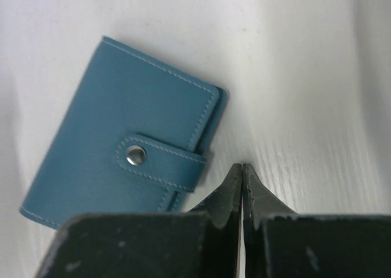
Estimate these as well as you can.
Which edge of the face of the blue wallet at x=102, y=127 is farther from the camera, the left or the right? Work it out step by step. Normal (right, down, forward): x=-0.18, y=-0.01, z=-0.98
Result: Left.
